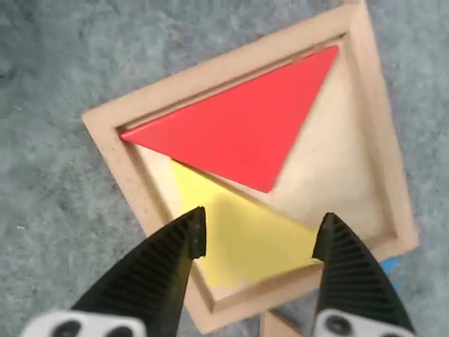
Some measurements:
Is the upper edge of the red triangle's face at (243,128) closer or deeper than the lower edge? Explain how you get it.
Normal (right, down, forward): x=0.13, y=0.31, z=-0.94
Result: Closer
